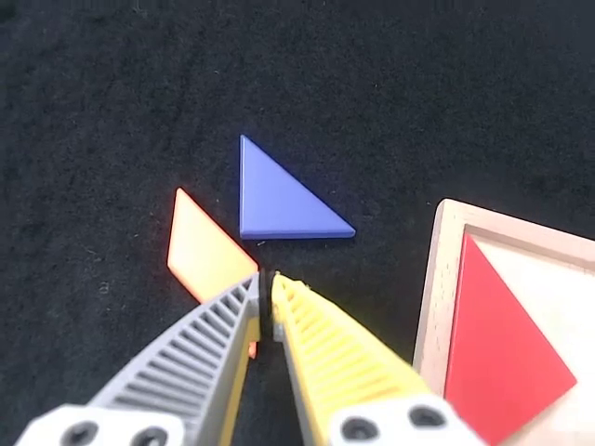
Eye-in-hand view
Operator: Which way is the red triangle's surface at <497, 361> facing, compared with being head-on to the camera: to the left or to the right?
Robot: To the right.
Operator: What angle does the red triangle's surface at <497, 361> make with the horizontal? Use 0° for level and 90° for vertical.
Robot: 2 degrees.
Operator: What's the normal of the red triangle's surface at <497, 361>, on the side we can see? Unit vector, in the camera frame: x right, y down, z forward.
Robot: [0.11, -0.38, -0.92]
